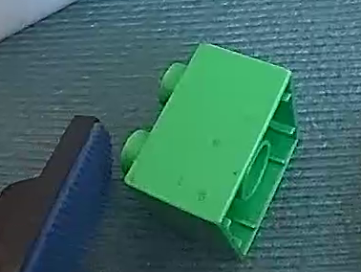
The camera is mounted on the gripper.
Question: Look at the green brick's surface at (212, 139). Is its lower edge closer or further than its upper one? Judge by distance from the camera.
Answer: Closer.

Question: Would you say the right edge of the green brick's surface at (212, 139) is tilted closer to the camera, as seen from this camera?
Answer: Yes.

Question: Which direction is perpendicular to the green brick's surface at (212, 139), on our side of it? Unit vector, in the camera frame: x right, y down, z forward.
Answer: x=-0.20, y=-0.39, z=-0.90

